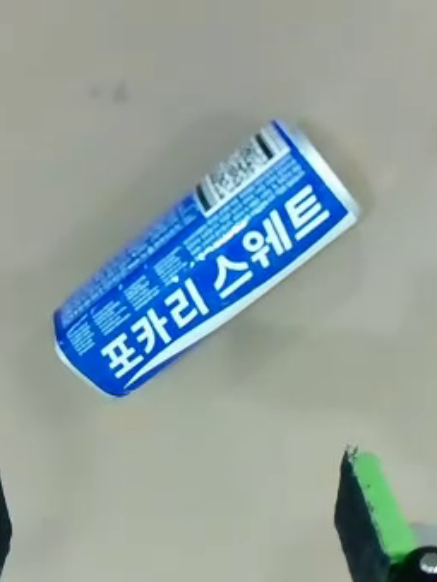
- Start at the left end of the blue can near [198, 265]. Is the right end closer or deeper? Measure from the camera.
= Closer.
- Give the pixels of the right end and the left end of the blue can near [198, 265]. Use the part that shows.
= [322, 157] and [73, 373]
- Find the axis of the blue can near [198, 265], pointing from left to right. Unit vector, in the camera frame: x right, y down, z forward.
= x=0.74, y=-0.62, z=-0.26
